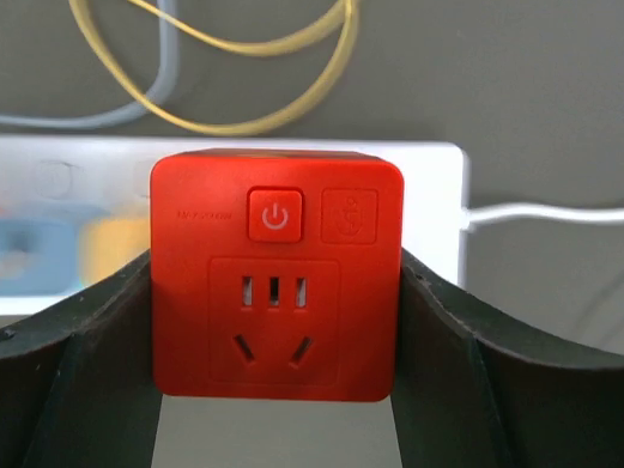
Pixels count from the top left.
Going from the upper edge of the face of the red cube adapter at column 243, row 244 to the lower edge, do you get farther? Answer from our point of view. Yes.
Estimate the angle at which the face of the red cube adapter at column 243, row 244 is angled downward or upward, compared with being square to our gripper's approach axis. 44° up.
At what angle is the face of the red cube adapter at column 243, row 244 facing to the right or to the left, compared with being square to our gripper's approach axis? 1° right.
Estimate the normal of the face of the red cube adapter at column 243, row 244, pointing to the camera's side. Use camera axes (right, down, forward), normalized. [0.07, 0.20, -0.98]
